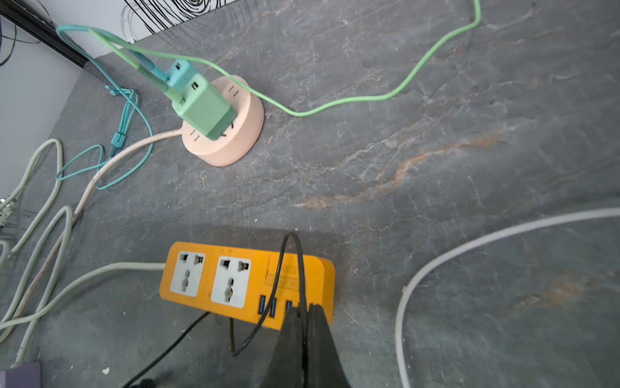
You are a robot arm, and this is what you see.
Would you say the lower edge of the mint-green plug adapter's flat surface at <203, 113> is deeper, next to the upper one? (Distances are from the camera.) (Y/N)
Y

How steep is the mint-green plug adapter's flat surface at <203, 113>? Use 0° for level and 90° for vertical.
89°.

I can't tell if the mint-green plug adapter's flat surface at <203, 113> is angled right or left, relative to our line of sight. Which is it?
Right.

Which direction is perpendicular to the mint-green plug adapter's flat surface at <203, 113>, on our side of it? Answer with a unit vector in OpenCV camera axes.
[0.62, 0.63, -0.47]

